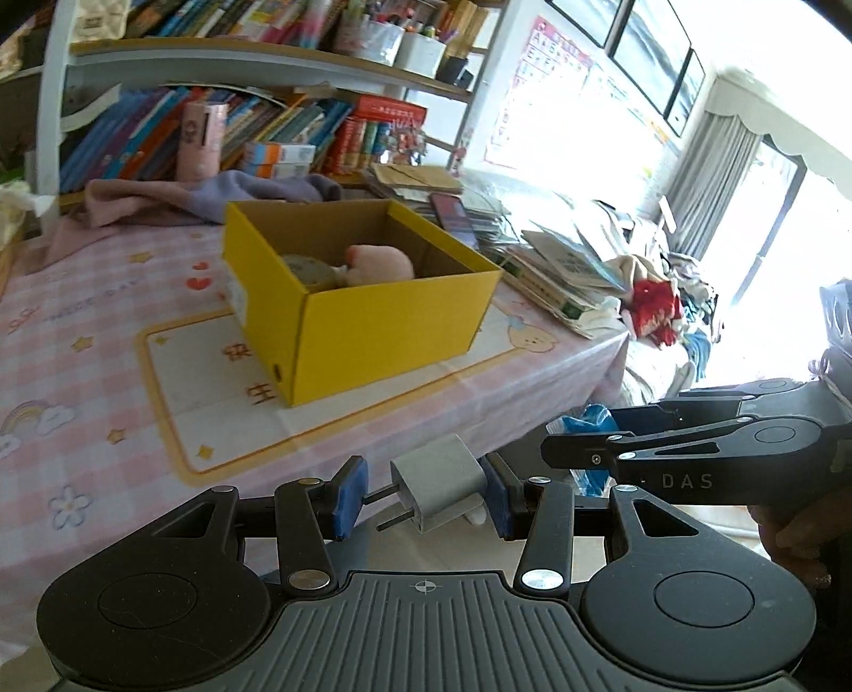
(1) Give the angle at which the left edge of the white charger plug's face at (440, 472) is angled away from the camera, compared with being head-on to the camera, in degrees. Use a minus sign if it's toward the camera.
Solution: 4
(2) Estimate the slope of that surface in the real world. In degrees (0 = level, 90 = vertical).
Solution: 23°.
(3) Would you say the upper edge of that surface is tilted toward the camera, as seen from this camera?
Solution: No.
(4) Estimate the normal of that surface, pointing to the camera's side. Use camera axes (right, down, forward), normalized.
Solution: x=-0.09, y=-0.77, z=-0.63
